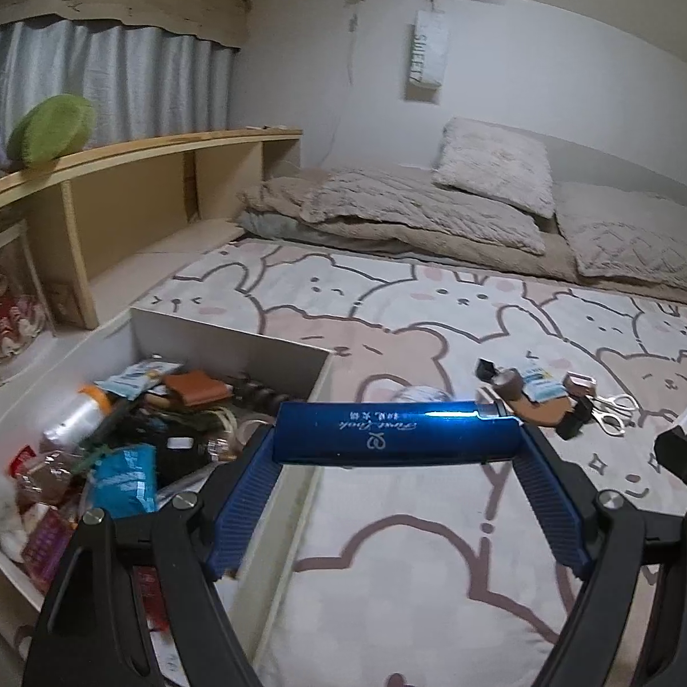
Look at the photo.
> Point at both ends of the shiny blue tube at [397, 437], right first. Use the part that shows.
[521, 433] and [273, 432]
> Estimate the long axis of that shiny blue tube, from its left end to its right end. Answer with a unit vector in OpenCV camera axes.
(0.99, 0.01, -0.11)
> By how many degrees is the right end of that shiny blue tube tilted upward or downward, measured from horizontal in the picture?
0°
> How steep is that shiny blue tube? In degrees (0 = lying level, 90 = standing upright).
4°
